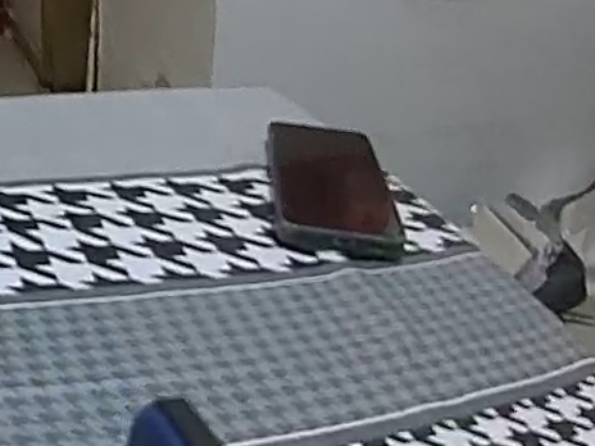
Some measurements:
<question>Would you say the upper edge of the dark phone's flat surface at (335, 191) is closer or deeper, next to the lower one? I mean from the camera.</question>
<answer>deeper</answer>
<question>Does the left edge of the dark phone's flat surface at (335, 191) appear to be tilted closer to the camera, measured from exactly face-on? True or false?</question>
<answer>true</answer>
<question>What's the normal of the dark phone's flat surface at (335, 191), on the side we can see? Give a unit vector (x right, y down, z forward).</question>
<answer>[0.15, -0.88, -0.45]</answer>
